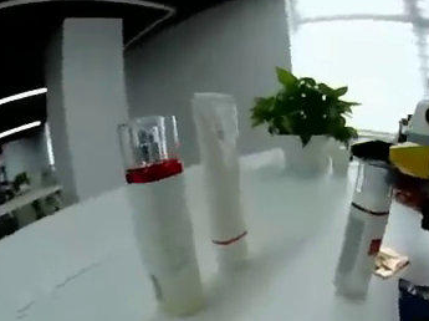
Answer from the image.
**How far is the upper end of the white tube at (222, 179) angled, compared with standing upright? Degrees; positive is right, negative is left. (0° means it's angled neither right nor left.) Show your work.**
Ends: upper (213, 90); lower (233, 269)
Axis, lower to upper (right, down, forward): [-0.12, -0.99, -0.06]
Up: [-0.11, -0.99, -0.10]
Result: -1

